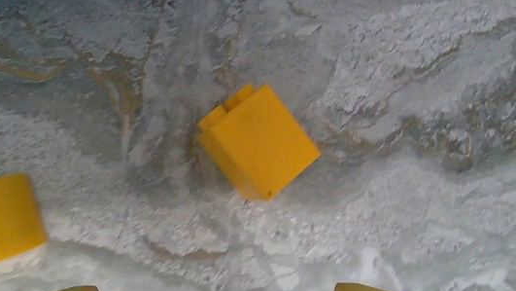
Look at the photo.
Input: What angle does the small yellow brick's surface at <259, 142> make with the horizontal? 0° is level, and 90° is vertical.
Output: 1 degree.
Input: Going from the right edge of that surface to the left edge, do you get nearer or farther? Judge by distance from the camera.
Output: Nearer.
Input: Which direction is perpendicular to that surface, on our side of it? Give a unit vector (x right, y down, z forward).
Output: [0.31, -0.11, -0.94]
